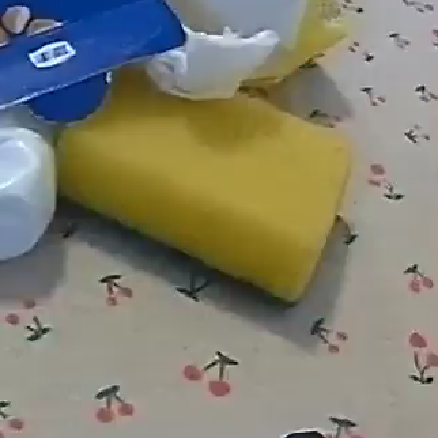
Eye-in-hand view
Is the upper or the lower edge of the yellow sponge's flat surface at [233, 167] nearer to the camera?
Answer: the lower edge
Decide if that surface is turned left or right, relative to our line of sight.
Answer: right
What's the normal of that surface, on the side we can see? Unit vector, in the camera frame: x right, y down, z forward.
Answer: [0.25, -0.66, -0.71]
